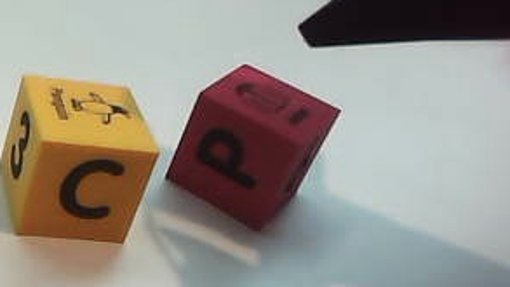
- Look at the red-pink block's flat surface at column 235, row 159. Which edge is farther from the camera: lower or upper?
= lower
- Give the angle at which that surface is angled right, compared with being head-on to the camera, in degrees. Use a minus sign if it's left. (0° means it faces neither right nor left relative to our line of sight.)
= -25
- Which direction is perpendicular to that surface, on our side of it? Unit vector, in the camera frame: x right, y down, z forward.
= x=-0.38, y=0.32, z=-0.87
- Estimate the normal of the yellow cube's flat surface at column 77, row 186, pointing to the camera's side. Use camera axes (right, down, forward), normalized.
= x=0.33, y=0.58, z=-0.74
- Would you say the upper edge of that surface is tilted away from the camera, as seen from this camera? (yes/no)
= no
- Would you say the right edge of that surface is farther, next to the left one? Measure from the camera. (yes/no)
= yes
